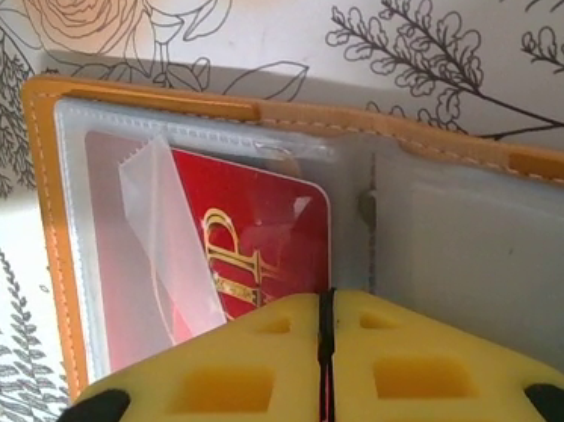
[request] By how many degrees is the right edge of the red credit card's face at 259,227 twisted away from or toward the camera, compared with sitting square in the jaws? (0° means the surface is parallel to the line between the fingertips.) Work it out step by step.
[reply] Normal (right, down, forward): (-0.54, 0.37, -0.76)
Line between the fingertips: (1.00, -0.01, -0.06)
Result: Toward by 29°.
